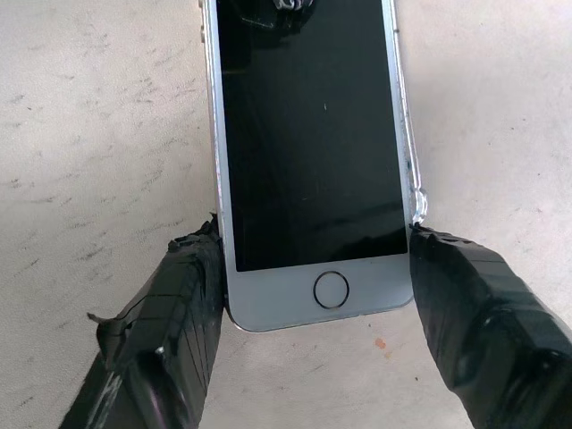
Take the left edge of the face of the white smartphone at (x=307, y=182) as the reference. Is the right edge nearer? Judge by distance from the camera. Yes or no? no
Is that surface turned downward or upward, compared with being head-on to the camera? upward
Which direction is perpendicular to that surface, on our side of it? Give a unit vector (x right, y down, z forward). [0.21, -0.07, -0.98]
